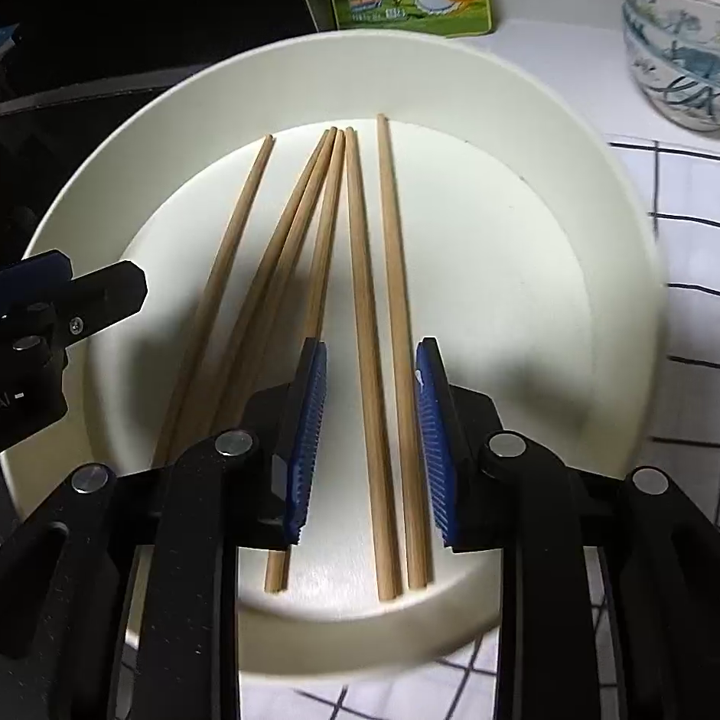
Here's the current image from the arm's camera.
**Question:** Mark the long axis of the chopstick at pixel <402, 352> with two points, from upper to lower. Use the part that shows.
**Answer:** <380, 113> and <419, 588>

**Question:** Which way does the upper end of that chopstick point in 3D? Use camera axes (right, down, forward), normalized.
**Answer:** (-0.04, -0.94, 0.34)

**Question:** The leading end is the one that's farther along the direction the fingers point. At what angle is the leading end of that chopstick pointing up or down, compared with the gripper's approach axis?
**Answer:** up by 42°

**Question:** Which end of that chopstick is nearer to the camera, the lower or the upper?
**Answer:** lower

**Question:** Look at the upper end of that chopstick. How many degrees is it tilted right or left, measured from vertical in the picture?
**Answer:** left by 5°

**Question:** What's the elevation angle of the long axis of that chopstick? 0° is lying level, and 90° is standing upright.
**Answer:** 0°

